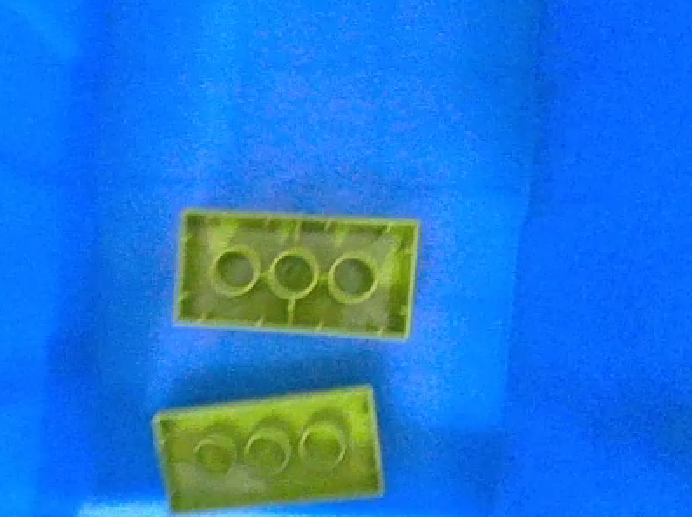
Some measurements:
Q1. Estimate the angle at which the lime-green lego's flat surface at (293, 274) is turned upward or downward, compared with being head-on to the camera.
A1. Downward by 2 degrees.

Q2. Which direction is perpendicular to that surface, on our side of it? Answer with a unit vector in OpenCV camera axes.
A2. (0.08, 0.02, -1.00)

